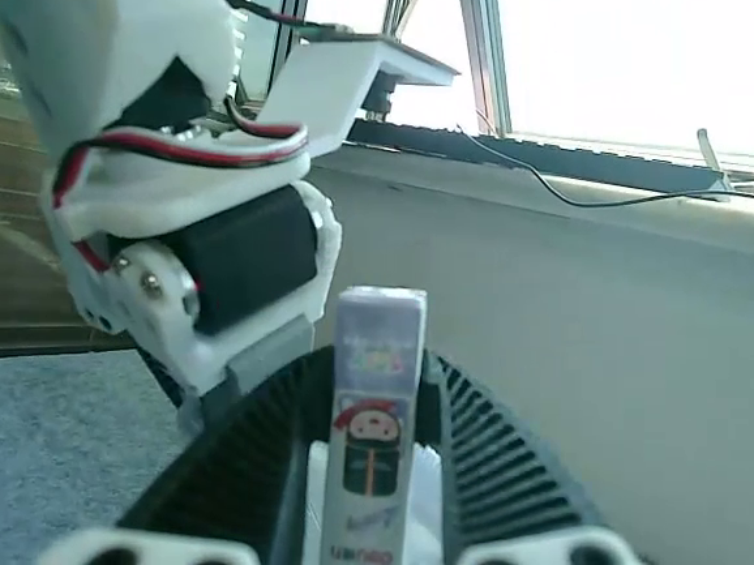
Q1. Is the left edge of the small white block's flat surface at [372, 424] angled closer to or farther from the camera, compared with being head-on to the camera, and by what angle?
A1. 7° farther

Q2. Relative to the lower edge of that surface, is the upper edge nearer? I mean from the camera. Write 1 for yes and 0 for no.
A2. 1

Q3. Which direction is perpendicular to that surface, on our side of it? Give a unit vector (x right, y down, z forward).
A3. x=-0.10, y=0.16, z=-0.98

